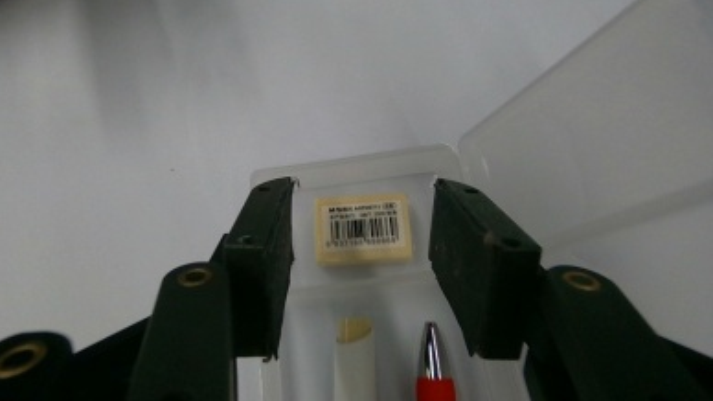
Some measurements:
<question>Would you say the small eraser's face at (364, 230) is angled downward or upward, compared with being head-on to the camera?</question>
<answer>upward</answer>
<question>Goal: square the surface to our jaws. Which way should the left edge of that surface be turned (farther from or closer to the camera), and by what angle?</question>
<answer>turn it 5° closer to the camera</answer>
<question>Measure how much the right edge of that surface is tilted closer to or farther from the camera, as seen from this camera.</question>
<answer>1° farther from the camera</answer>
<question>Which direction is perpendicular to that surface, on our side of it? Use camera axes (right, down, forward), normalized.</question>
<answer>x=0.00, y=-0.28, z=-0.96</answer>
